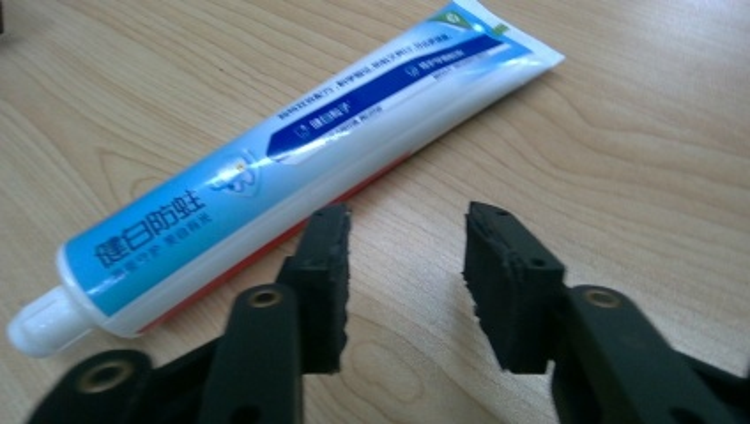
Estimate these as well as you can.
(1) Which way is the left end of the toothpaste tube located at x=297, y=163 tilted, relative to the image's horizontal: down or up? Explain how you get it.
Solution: Ends: left x=17, y=346; right x=539, y=7
Result: down
